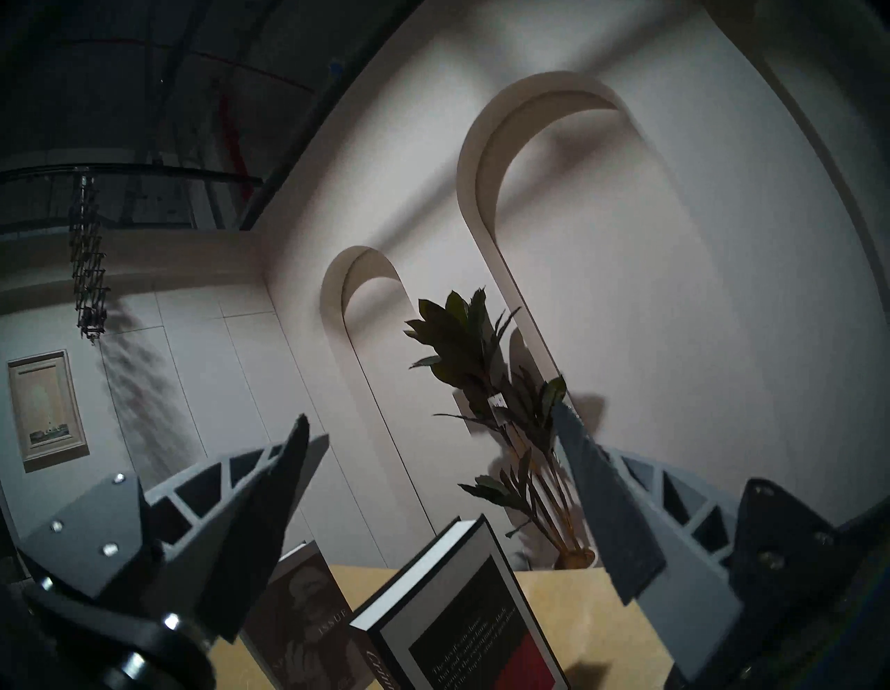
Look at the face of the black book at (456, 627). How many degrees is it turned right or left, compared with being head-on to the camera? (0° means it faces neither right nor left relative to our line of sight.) 45° right
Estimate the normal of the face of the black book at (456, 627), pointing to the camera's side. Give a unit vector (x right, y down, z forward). [0.68, -0.39, -0.62]
